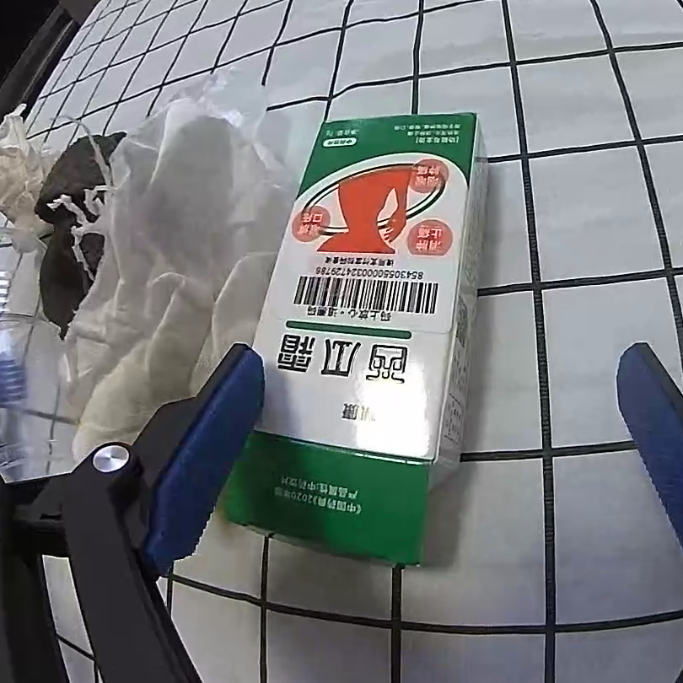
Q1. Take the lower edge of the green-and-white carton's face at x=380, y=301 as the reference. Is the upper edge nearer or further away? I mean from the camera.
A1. further away

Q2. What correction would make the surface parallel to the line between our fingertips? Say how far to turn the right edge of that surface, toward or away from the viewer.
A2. turn it 5 degrees away from the viewer

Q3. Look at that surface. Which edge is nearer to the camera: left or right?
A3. right

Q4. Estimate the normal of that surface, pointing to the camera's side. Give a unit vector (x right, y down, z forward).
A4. (-0.25, -0.31, -0.92)

